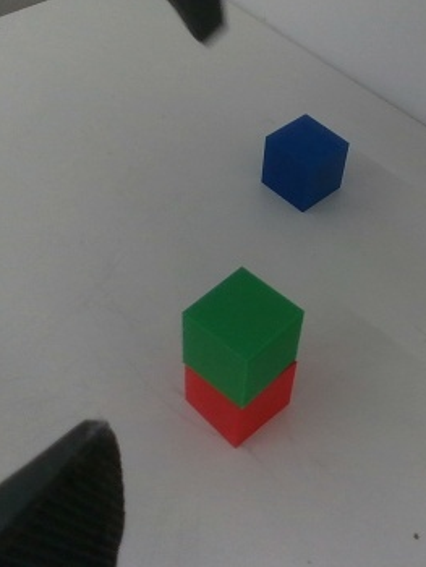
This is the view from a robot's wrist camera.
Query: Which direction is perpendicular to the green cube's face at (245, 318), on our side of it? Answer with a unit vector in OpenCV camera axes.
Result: x=0.01, y=-0.57, z=-0.82
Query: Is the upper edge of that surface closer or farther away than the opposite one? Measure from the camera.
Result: Farther away
